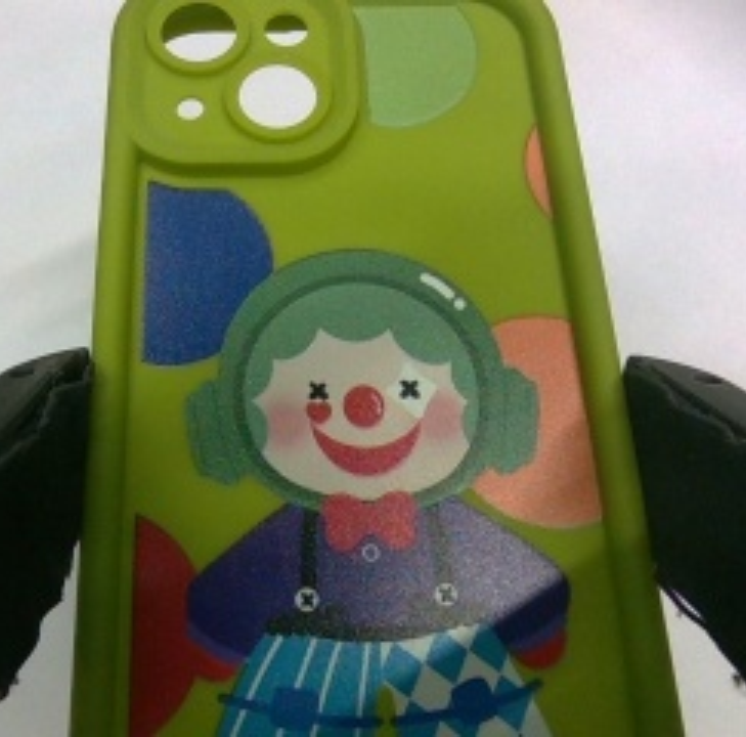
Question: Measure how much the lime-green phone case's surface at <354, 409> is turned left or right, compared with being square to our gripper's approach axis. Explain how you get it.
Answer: Normal (right, down, forward): x=0.12, y=-0.28, z=-0.95
Fingers: x=-0.11, y=-0.30, z=0.95
Result: 0 deg.

